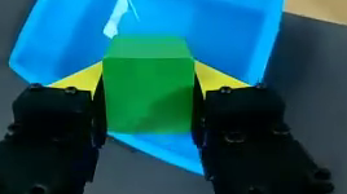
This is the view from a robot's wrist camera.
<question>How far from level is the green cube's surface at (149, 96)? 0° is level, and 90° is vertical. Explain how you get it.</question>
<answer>Normal (right, down, forward): (0.08, 0.35, -0.93)
Up: (-0.20, -0.06, -0.98)
Result: 29°</answer>
